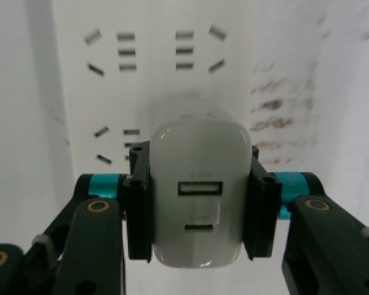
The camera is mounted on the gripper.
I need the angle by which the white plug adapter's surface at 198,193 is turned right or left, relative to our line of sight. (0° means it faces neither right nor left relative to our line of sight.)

8° right.

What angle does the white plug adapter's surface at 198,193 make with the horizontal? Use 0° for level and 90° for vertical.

1°.

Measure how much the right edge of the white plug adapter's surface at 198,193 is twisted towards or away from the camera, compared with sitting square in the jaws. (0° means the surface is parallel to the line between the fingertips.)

0°.

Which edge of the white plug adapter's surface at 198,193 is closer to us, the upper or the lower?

The upper edge.

